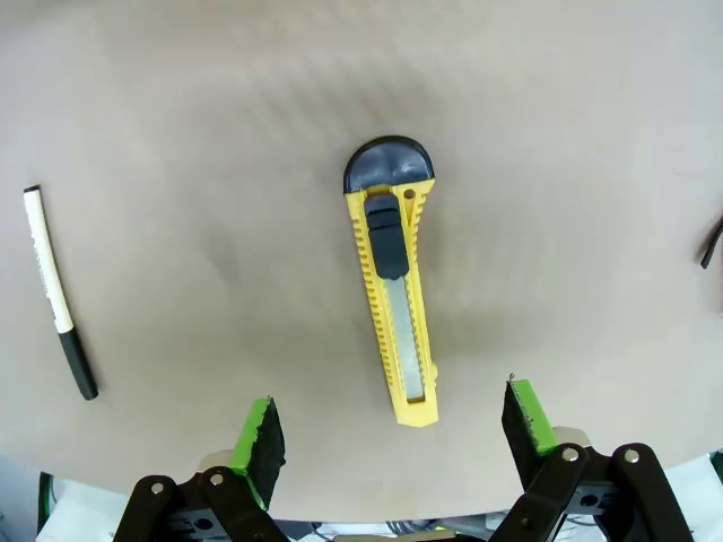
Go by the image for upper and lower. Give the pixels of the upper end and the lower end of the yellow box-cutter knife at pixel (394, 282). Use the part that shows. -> (371, 138) and (414, 427)
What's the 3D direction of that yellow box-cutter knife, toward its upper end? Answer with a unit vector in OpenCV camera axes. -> (-0.17, -0.91, -0.37)
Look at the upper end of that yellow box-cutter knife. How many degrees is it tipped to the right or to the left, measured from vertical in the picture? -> left by 9 deg
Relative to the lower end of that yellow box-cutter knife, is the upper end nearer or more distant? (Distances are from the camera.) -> nearer
